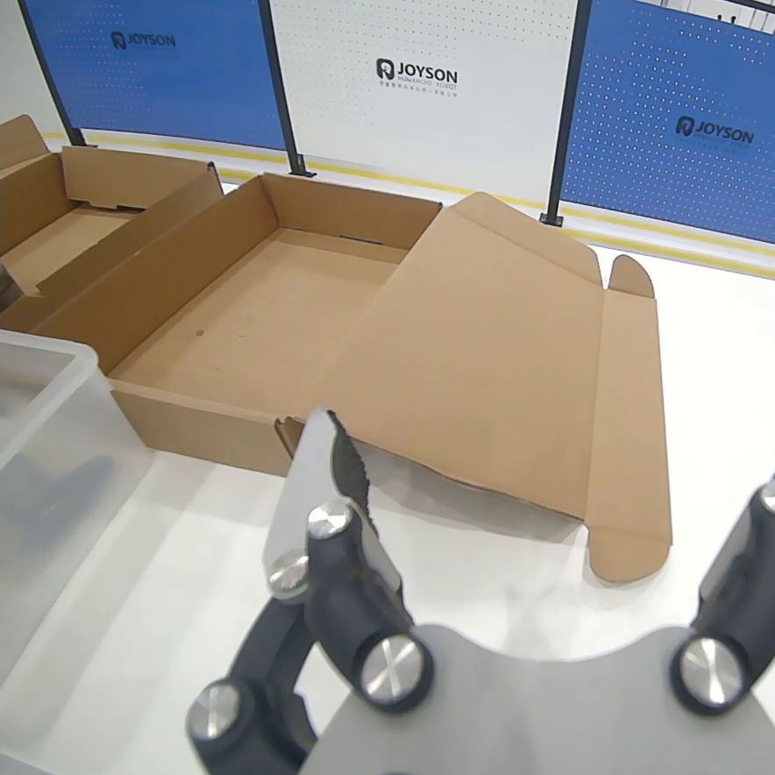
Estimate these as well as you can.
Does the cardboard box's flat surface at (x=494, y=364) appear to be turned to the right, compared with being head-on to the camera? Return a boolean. true
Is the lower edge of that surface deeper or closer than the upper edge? closer
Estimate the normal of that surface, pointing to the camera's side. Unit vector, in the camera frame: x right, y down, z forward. (0.15, -0.59, -0.79)
